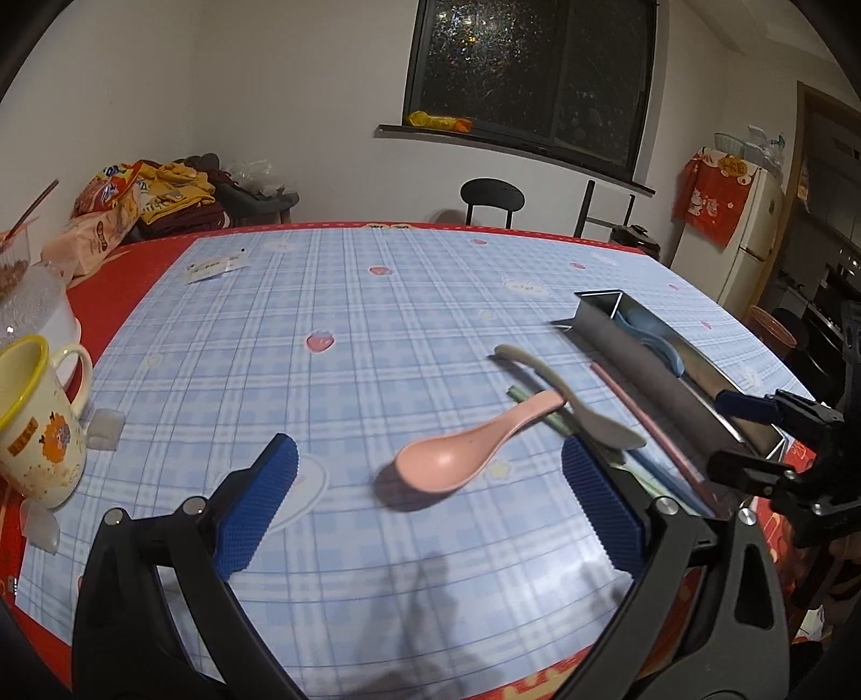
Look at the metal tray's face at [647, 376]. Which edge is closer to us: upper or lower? Upper
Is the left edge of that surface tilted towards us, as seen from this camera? No
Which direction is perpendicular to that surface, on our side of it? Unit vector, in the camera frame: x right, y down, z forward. (-0.92, 0.26, -0.30)
